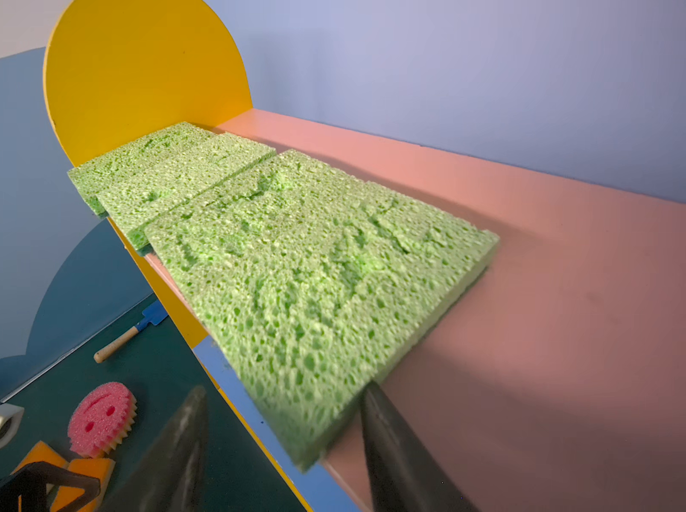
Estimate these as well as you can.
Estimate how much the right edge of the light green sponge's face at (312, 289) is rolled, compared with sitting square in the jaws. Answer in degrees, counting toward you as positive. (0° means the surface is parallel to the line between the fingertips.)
10
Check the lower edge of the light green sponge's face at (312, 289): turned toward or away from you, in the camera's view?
toward
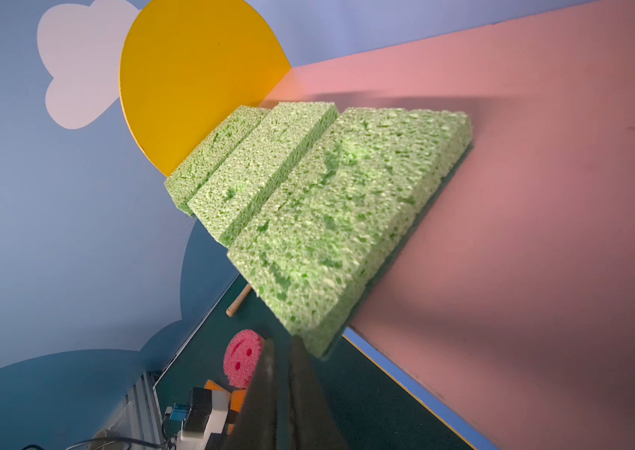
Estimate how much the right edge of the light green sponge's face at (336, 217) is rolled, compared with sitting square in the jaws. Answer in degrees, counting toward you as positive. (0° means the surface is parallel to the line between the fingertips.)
31
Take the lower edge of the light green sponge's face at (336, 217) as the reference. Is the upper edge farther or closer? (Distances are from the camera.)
farther
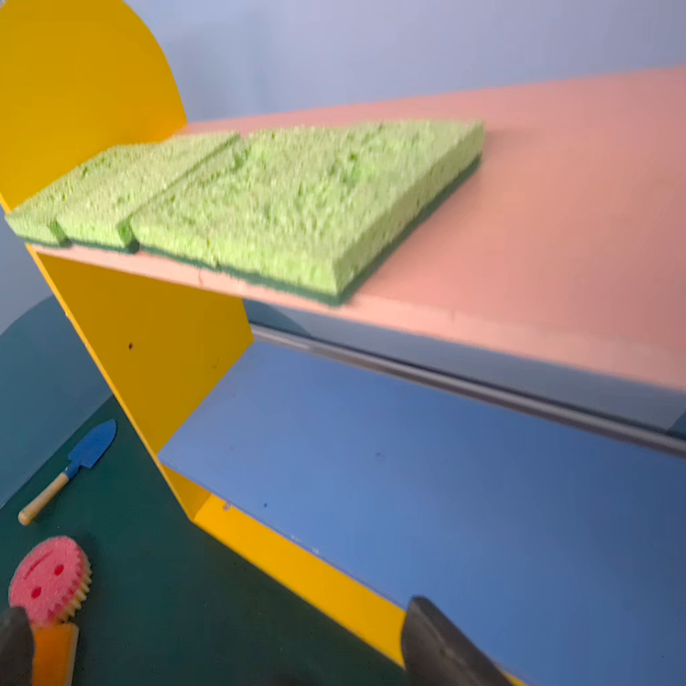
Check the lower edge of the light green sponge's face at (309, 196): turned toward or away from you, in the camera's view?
toward
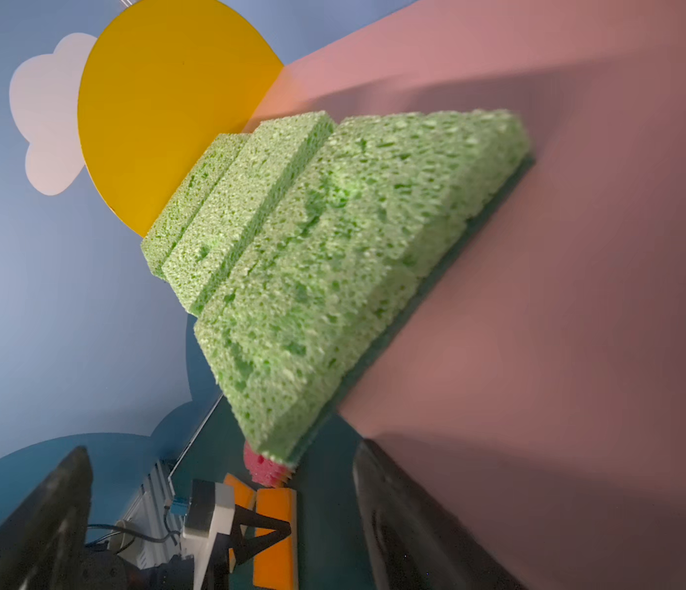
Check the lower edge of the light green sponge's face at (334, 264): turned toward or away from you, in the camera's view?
toward
